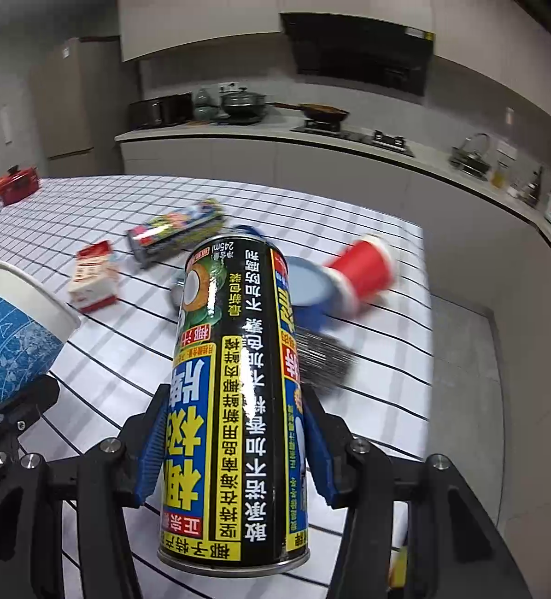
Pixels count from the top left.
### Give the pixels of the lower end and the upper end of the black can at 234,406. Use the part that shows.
234,577 and 234,231

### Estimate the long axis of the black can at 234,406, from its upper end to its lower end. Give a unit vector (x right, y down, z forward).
(0.08, 0.82, -0.56)

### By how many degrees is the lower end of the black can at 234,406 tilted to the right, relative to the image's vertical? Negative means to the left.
0

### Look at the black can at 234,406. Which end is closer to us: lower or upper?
The lower end

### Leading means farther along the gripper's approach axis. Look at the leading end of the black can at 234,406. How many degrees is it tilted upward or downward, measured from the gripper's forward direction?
Upward by 44 degrees

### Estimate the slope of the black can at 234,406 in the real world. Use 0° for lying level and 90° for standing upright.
13 degrees

